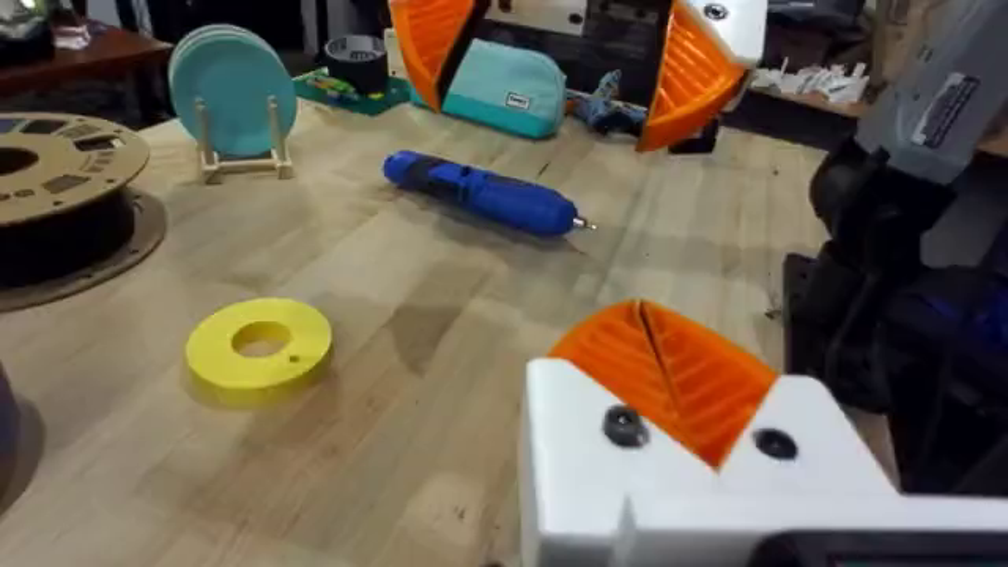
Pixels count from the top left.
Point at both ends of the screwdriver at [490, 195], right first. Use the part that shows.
[594, 228] and [385, 160]
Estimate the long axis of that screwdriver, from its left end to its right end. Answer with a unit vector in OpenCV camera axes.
[0.89, 0.34, -0.32]
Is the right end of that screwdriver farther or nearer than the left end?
nearer
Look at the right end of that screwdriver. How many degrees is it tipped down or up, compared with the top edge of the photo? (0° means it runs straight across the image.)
18° down
